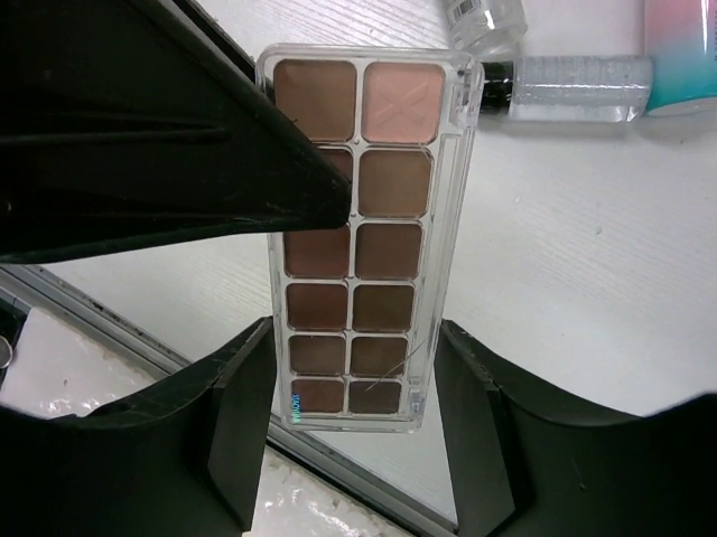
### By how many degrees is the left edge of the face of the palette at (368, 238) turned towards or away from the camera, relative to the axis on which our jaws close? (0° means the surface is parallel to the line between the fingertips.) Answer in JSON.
{"direction": "towards", "degrees": 1}

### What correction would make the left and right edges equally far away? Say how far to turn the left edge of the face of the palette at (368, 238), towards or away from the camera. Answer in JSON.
{"turn": "away", "degrees": 2}

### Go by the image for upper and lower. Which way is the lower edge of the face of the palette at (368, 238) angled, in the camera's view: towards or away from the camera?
away

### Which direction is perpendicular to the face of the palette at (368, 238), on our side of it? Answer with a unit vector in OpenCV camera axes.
(0.01, 0.50, -0.86)

